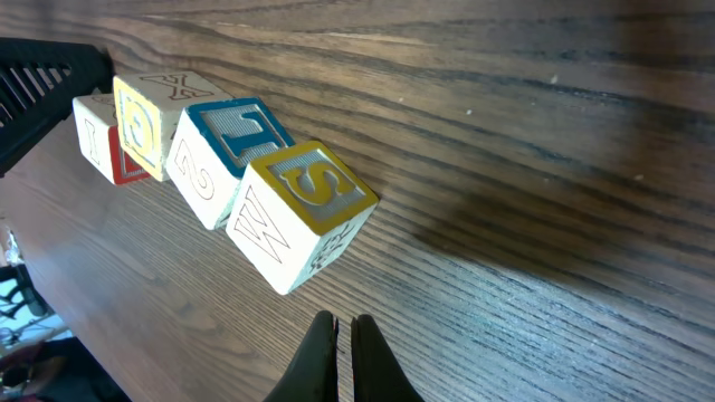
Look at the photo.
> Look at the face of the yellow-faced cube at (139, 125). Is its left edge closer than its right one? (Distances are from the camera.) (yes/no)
No
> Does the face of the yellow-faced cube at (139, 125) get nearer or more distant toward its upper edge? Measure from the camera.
Nearer
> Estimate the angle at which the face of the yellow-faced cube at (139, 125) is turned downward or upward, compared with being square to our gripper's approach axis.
Up by 1°
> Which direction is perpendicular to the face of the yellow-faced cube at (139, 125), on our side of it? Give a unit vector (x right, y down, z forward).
[-0.56, 0.32, -0.76]
